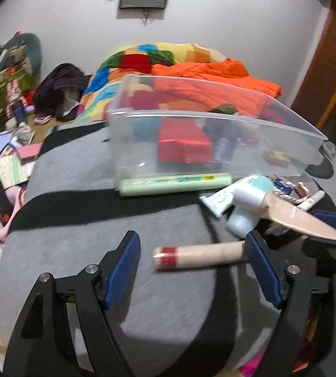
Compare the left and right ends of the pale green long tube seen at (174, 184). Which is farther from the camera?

Right

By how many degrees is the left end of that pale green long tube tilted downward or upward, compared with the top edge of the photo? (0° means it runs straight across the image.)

4 degrees down

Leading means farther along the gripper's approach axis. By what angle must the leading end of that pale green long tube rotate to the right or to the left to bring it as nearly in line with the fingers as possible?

Turn it 73 degrees left

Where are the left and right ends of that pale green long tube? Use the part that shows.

(116, 188) and (232, 179)

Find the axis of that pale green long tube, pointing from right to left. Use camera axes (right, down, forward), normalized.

x=-0.99, y=0.08, z=-0.15

